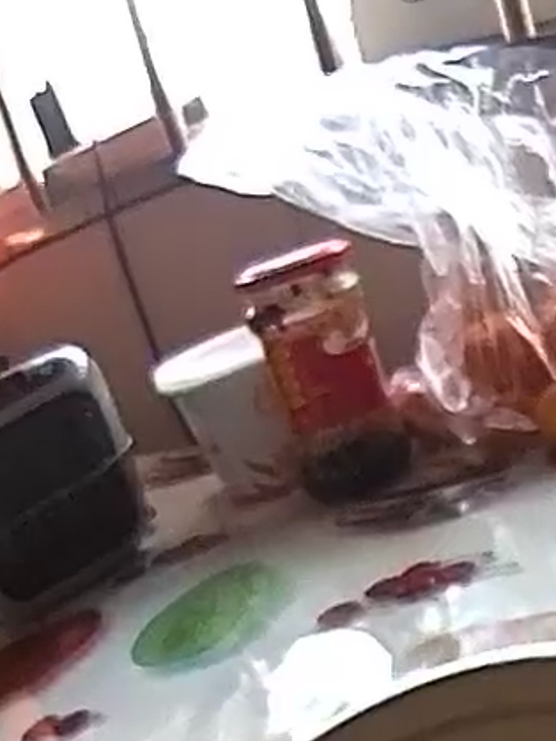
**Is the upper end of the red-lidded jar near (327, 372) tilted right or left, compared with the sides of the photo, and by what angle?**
16 degrees left

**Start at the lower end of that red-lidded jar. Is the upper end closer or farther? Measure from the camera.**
closer

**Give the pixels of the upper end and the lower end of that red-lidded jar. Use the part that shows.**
(292, 249) and (364, 494)

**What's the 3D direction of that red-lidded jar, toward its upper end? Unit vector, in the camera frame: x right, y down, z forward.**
x=-0.31, y=-0.93, z=-0.20

